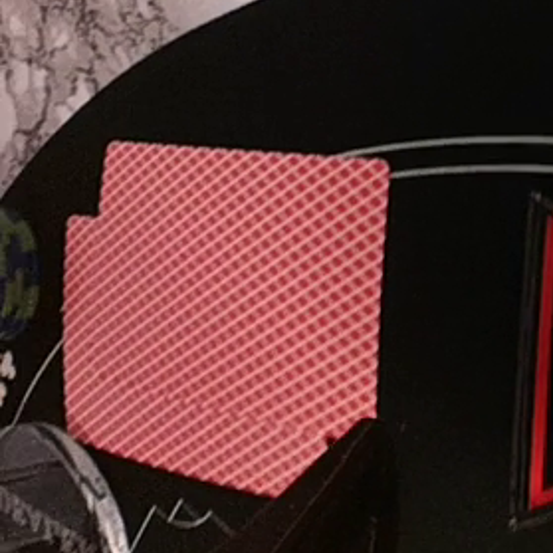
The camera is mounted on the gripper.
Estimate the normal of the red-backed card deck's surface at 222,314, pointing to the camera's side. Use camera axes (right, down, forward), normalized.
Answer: [-0.53, 0.00, -0.85]
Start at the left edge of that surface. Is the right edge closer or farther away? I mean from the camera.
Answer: Closer
